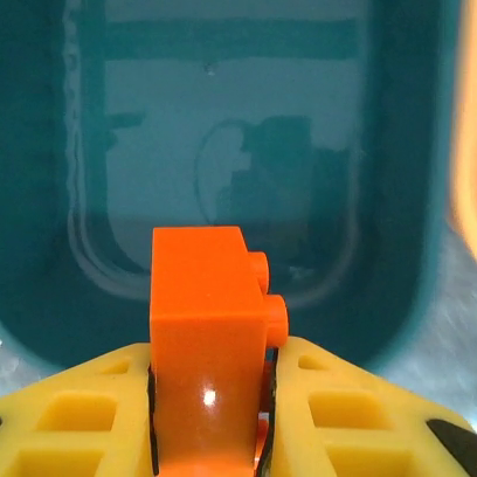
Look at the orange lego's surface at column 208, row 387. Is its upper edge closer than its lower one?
Yes.
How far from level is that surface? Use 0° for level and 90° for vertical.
19°.
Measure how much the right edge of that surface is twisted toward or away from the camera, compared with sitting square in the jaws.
5° away.
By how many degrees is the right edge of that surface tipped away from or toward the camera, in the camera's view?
6° away.
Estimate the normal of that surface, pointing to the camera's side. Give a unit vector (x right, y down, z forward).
x=0.13, y=0.43, z=-0.89
